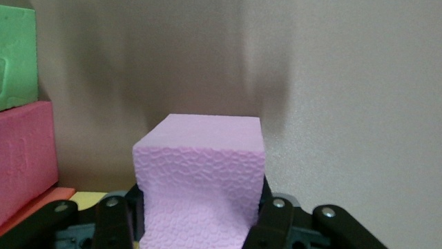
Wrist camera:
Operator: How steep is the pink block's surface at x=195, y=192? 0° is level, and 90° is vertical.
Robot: 3 degrees
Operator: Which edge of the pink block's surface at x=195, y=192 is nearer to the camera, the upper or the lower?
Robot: upper
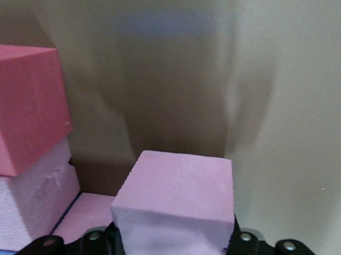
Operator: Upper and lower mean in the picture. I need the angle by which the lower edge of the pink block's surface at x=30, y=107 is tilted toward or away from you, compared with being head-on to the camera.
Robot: 5 degrees away
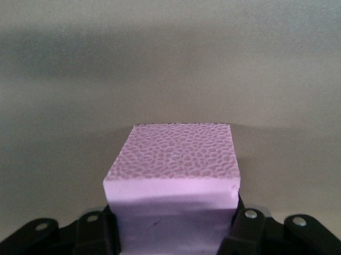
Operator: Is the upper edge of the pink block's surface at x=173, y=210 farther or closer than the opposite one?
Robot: closer
